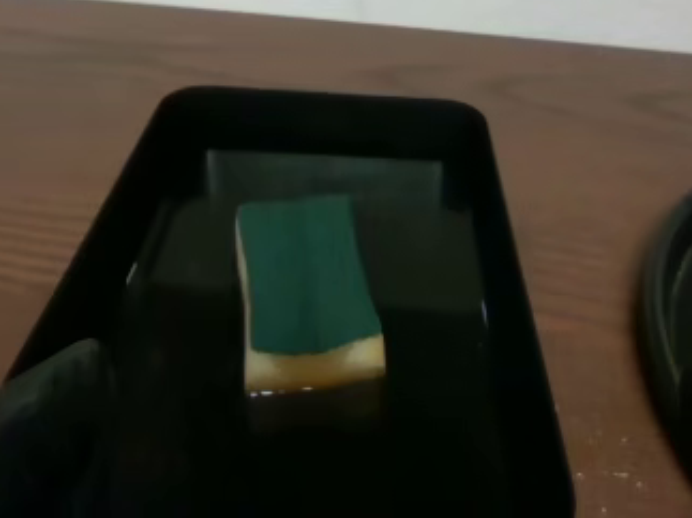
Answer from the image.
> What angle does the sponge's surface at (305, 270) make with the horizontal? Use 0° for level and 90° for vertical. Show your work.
Normal (right, down, forward): (0.00, -0.71, -0.70)
Up: (0.02, -0.75, -0.66)
Result: 3°
